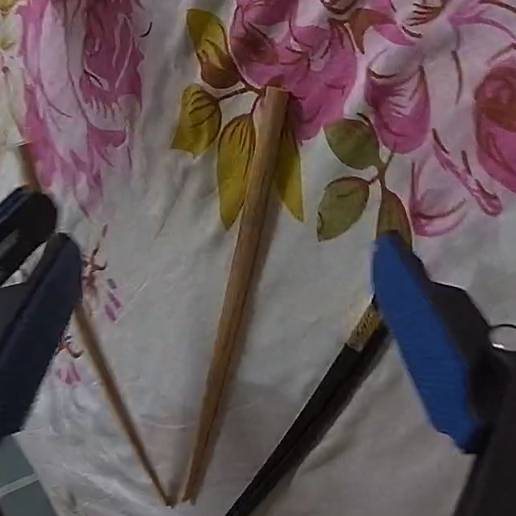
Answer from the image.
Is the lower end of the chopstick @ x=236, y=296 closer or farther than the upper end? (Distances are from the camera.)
farther
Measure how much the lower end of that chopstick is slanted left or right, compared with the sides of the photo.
left by 12 degrees
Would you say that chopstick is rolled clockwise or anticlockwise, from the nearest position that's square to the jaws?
clockwise
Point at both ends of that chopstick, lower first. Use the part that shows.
x=189, y=501 and x=277, y=87
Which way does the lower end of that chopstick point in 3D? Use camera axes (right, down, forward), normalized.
[-0.19, 0.88, 0.43]
